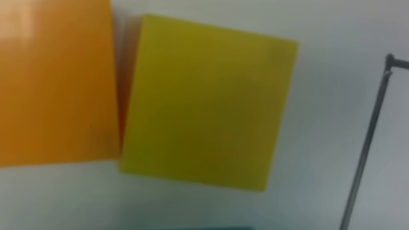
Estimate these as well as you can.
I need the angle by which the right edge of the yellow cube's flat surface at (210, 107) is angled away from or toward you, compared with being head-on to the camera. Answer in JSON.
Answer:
{"direction": "away", "degrees": 18}
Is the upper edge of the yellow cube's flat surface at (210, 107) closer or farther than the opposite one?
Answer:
Closer
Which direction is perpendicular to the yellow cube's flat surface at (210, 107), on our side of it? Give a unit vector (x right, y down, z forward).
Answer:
(0.29, 0.15, -0.95)
